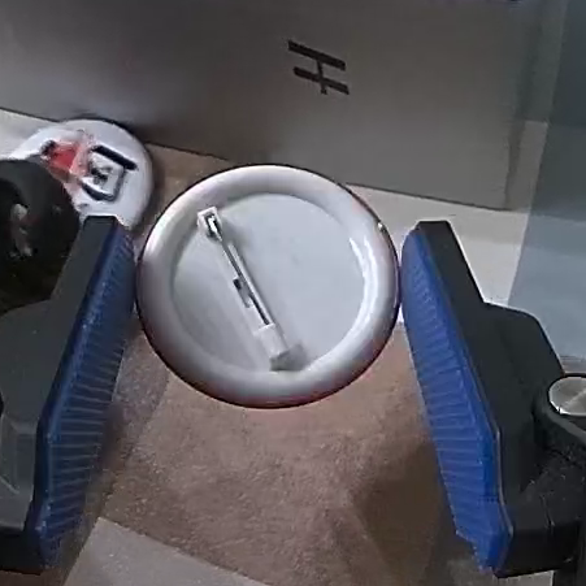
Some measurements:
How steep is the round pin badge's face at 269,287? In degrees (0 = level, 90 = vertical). 11°
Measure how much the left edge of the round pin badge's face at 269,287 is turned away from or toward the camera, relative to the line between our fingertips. 1° away
